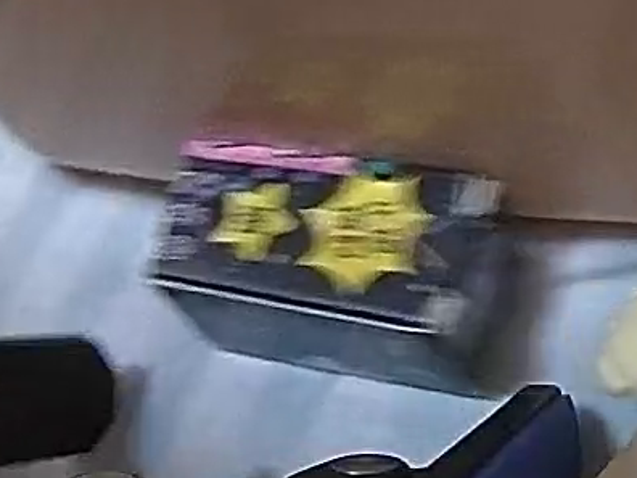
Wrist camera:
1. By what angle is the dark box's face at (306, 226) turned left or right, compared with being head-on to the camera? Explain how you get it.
Normal (right, down, forward): [-0.43, -0.39, -0.81]
Result: 28 degrees left.
